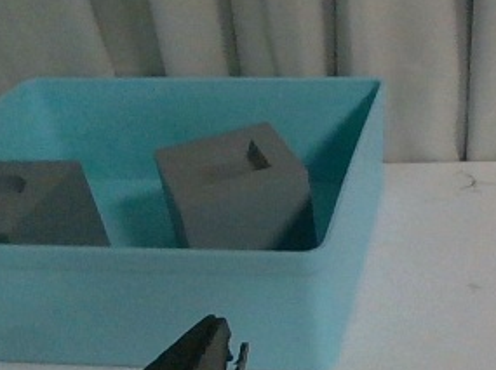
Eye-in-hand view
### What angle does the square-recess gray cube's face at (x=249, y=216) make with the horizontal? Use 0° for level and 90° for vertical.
89°

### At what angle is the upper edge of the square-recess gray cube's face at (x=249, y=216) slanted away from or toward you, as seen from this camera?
Toward me by 31°

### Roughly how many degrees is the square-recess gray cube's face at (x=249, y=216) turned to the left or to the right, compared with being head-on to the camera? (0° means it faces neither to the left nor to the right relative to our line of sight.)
To the right by 19°

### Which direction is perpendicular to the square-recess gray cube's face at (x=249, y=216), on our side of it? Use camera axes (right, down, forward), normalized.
x=0.27, y=0.47, z=-0.84

